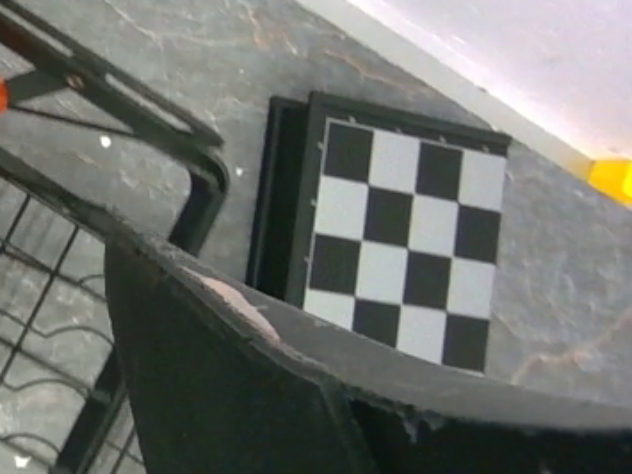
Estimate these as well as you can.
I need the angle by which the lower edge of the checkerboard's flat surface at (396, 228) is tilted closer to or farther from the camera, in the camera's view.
farther by 3 deg
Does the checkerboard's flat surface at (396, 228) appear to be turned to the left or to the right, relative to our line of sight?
right
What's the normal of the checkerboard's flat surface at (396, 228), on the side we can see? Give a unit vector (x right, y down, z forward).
(0.66, 0.05, -0.75)
